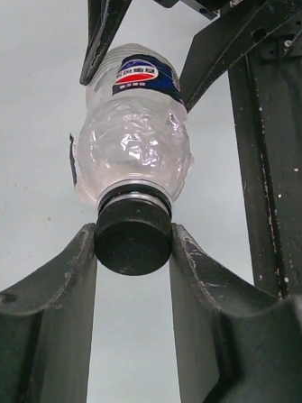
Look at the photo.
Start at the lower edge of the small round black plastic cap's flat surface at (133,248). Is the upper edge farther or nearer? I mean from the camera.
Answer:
nearer
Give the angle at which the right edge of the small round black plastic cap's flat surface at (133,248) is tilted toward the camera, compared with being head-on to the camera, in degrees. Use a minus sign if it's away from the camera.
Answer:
3
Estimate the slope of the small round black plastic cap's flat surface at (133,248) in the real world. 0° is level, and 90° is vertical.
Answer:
47 degrees
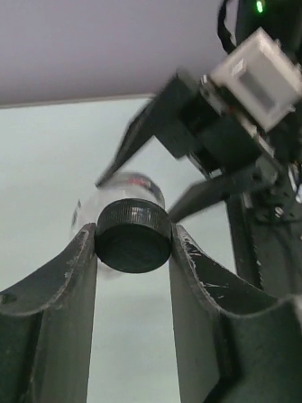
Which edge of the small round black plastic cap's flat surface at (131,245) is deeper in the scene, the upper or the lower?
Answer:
the lower edge
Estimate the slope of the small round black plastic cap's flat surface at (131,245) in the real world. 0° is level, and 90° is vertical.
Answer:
73 degrees
